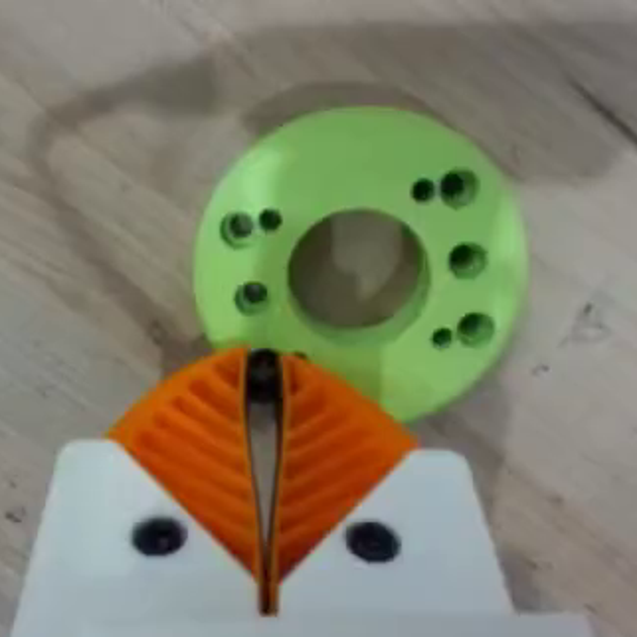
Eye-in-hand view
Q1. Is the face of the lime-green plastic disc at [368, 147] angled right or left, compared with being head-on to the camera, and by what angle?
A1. 5 degrees right.

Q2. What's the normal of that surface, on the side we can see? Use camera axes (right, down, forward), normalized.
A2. [0.03, 0.27, -0.96]

